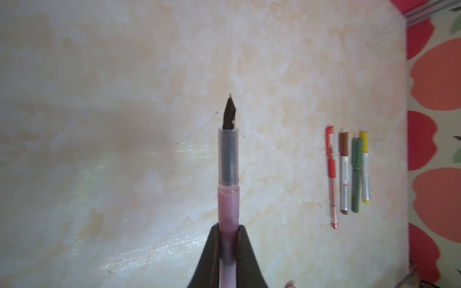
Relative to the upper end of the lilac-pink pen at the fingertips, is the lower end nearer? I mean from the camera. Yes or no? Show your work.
Ends: lower (228, 287); upper (228, 95)
Axis, upper to lower (right, down, forward): (0.00, 0.98, 0.18)
Result: No.
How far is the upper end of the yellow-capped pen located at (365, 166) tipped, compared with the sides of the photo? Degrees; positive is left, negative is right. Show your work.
Ends: upper (365, 131); lower (366, 203)
Result: 0
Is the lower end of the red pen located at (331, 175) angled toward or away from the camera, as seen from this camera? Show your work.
Ends: lower (335, 229); upper (328, 126)
Axis, upper to lower (right, down, forward): (0.10, 0.99, 0.07)
Result: Away.
